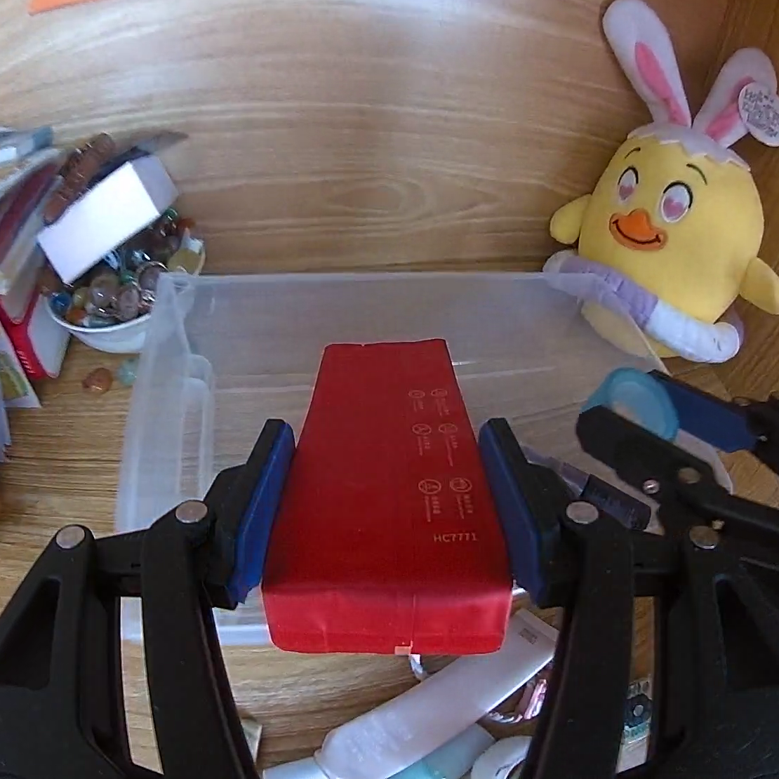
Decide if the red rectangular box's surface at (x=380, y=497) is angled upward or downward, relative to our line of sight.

Upward

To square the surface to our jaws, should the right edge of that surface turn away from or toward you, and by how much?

Turn it away from me by 2 degrees

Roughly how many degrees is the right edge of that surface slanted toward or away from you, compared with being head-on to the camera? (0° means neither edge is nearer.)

Toward me by 2 degrees

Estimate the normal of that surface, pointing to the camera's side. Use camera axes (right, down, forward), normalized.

[-0.01, -0.86, -0.52]

